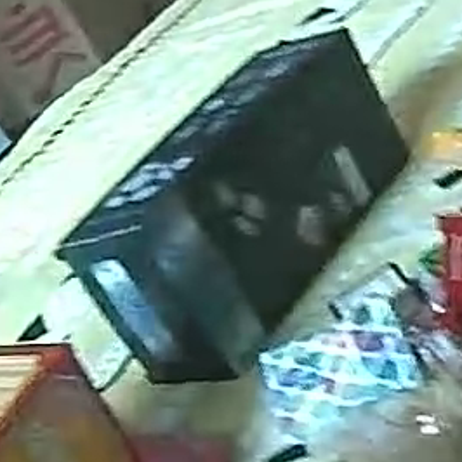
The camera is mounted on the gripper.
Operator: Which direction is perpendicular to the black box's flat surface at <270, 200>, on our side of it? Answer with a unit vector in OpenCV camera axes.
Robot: x=0.63, y=-0.13, z=-0.77
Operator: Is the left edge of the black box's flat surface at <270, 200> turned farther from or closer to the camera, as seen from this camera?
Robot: closer to the camera
